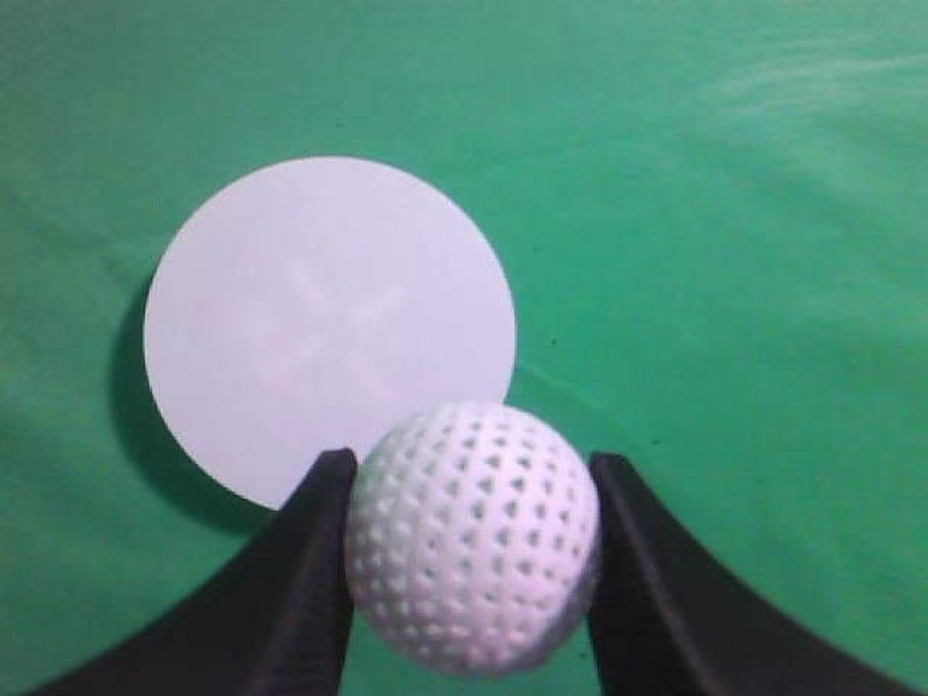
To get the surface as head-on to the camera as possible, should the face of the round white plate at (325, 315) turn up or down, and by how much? turn it down by 7°
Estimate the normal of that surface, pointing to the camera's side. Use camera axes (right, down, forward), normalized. x=0.07, y=-0.07, z=-1.00
